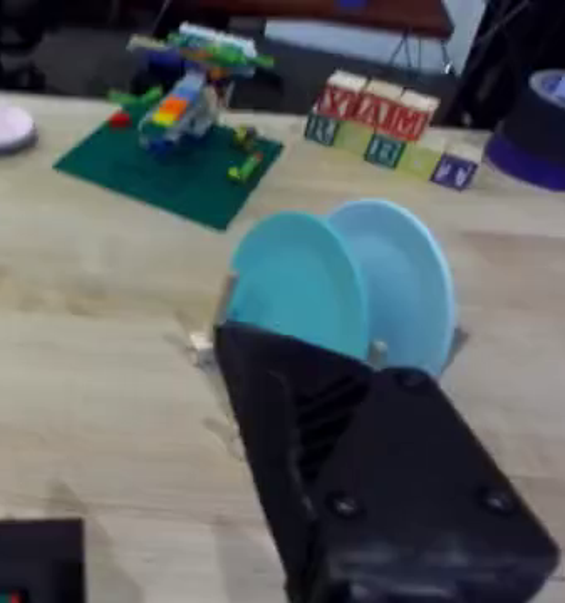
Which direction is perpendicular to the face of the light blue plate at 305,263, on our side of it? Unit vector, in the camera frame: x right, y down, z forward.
[-0.77, 0.05, -0.63]

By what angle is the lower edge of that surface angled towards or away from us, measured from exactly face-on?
2° away

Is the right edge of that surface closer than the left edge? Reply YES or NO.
YES

